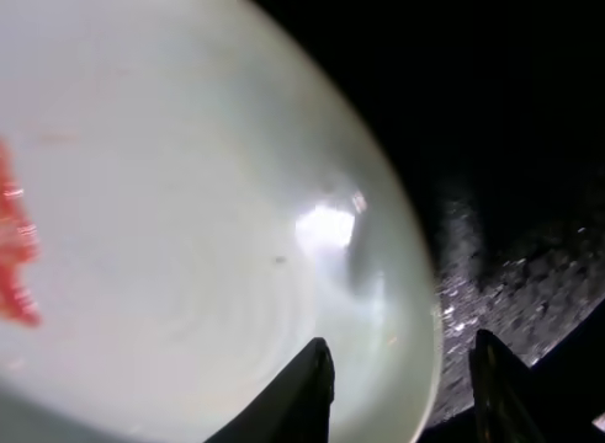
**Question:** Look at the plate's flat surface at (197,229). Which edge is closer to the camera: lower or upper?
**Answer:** upper

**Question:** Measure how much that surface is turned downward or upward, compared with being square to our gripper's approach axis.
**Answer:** up by 2°

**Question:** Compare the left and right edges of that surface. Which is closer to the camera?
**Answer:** right

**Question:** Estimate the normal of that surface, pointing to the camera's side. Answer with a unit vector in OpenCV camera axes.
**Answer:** [-0.31, 0.39, -0.87]

